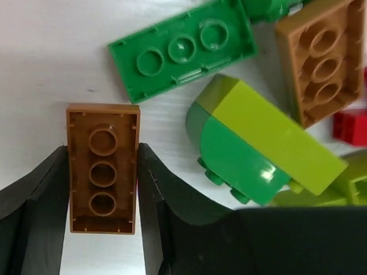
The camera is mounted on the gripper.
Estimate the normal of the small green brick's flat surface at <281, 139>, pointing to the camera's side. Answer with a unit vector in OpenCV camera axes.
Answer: x=0.17, y=0.30, z=-0.94
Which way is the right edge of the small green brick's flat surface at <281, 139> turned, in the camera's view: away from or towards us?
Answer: Away from us
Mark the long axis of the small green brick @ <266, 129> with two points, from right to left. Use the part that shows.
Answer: <331, 184> and <210, 82>
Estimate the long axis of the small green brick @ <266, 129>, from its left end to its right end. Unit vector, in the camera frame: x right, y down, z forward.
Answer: x=0.74, y=0.60, z=0.31
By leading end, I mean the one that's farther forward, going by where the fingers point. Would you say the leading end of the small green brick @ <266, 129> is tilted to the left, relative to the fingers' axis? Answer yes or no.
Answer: Yes
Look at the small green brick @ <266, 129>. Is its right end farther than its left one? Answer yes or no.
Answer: Yes
